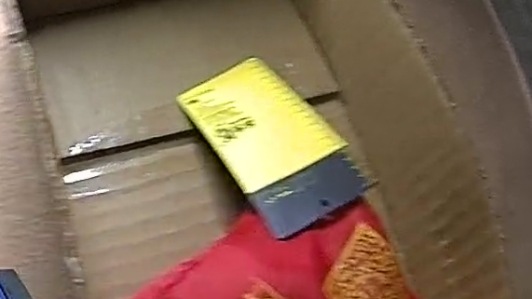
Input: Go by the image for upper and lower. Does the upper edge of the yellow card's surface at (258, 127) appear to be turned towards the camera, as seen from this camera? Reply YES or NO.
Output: NO
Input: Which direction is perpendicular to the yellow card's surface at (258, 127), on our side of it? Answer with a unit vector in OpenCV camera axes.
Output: (0.01, -0.73, -0.68)
